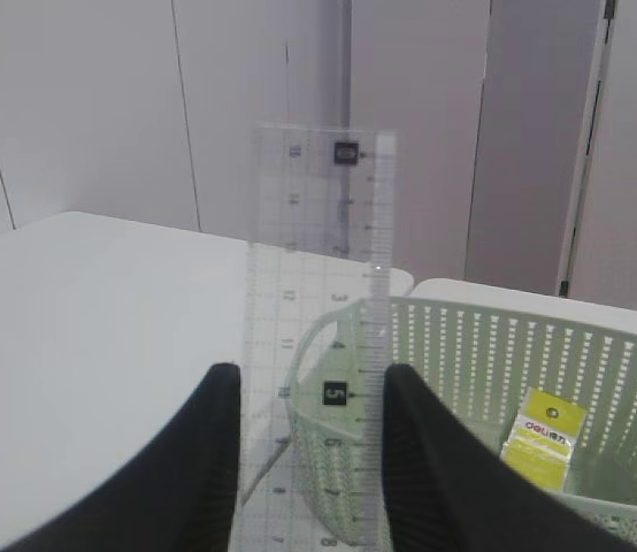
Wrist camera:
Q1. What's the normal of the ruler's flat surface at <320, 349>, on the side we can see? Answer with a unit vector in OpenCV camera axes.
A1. [0.01, 0.05, -1.00]

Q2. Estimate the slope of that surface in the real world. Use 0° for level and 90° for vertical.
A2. 67 deg.

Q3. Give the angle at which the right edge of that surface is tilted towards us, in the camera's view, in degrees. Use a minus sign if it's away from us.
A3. -1

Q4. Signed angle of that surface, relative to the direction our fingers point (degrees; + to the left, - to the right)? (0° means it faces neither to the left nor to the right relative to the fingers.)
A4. 1

